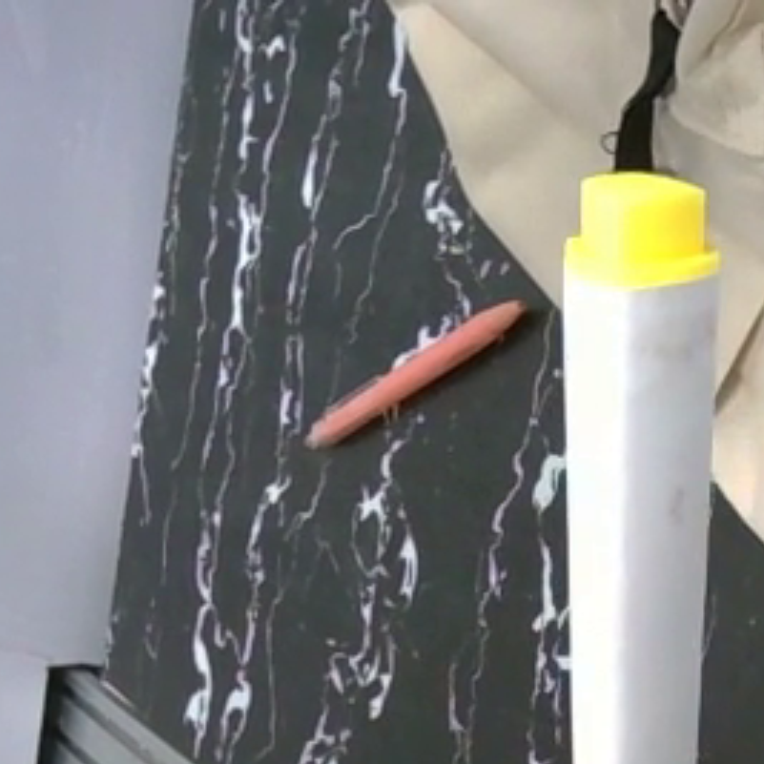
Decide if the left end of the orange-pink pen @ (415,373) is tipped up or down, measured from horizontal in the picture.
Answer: down
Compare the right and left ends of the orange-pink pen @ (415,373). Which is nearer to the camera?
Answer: right
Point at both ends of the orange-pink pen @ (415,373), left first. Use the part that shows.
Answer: (306,442) and (523,304)
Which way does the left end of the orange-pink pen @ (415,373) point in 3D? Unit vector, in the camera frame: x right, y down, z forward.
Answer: x=-0.54, y=0.36, z=0.76
